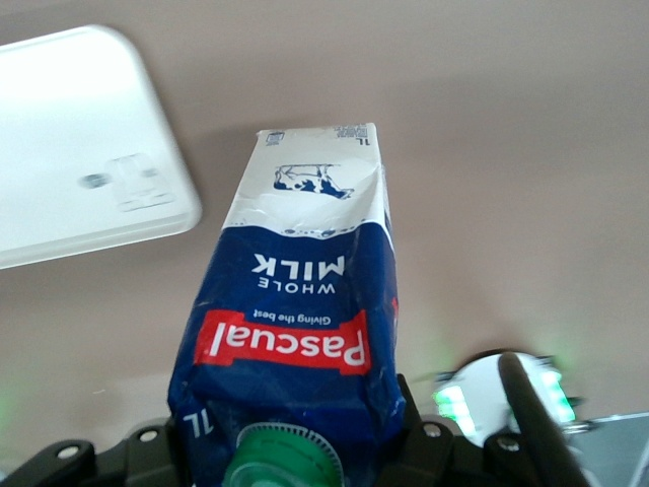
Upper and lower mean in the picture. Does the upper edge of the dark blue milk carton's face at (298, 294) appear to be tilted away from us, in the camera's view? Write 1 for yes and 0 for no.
1

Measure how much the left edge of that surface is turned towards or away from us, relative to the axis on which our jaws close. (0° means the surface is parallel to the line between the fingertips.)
1° away

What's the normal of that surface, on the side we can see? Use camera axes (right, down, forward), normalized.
(-0.03, -0.77, -0.63)

